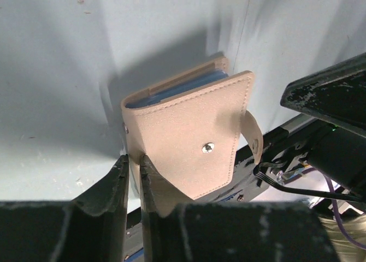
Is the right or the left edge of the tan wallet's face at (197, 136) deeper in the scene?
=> the right edge
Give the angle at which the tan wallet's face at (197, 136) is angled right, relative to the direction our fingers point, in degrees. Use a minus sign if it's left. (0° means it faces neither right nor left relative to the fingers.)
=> 20
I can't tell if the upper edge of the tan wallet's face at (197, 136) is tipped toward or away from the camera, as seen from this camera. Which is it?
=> toward the camera
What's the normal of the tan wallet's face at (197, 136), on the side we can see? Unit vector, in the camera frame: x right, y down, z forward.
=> [0.47, 0.59, -0.65]
